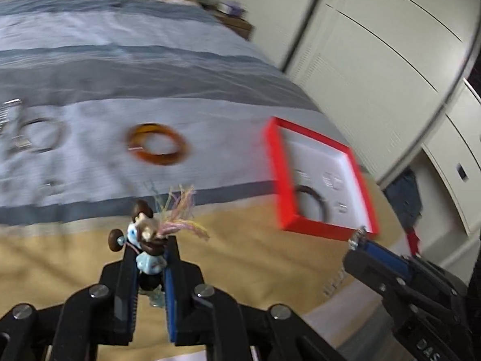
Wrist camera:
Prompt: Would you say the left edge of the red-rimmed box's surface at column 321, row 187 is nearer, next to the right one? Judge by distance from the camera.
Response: yes

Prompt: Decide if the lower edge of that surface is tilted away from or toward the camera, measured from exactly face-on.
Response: toward

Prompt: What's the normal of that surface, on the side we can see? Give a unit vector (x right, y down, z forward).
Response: [0.44, -0.57, -0.69]

